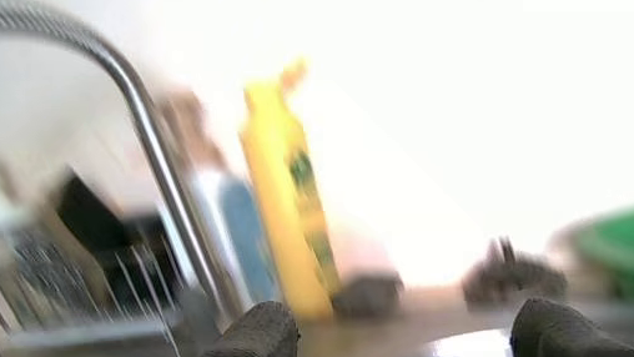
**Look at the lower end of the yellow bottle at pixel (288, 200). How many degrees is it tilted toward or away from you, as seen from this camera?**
away by 6°

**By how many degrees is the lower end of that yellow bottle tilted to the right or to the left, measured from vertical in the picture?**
right by 15°

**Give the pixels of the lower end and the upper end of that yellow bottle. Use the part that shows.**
(320, 318) and (253, 71)

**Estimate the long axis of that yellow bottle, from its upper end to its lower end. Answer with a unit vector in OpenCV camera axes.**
x=0.24, y=0.97, z=0.07

